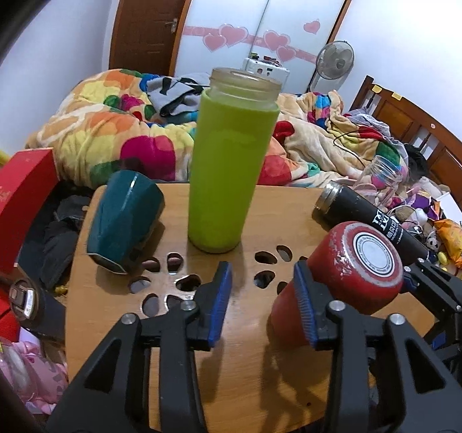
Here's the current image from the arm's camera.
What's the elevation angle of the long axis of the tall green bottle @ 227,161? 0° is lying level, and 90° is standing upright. 88°
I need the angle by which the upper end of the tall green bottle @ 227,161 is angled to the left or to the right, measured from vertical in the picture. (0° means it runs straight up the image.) To the right by 13°
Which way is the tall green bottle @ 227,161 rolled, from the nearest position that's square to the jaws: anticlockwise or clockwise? Clockwise
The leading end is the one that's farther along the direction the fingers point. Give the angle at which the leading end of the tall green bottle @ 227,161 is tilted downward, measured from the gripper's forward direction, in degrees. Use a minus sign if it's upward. 62
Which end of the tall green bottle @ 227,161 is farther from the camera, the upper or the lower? The lower end
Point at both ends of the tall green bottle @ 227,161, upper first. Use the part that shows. 250,73 and 210,252
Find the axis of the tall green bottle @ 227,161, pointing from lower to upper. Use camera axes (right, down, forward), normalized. (0.18, -0.69, -0.70)
